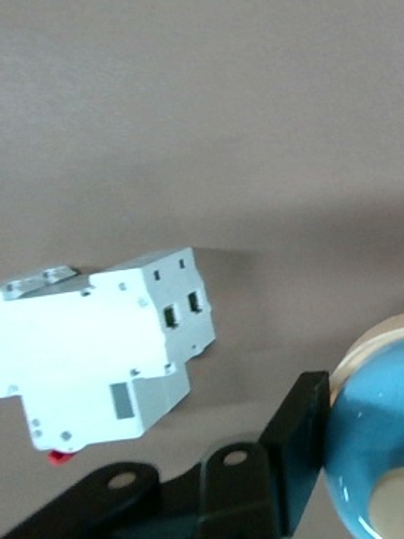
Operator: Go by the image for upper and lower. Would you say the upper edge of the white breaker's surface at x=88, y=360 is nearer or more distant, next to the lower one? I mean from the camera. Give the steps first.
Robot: Normal (right, down, forward): [-0.45, 0.27, -0.85]
Result: Nearer.
